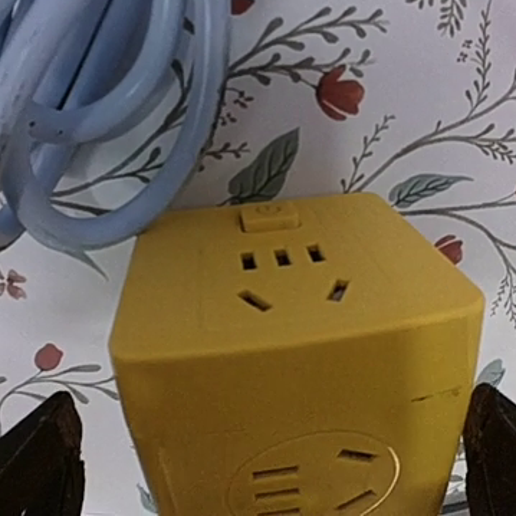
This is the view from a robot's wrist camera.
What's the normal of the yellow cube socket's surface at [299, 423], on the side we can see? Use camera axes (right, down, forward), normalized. [0.11, 0.41, -0.91]
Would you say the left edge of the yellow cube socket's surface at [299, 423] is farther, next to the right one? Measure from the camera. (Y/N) N
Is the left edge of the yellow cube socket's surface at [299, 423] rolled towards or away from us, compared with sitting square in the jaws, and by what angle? 7 degrees towards
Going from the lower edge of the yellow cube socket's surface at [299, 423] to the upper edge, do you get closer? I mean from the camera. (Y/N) Y
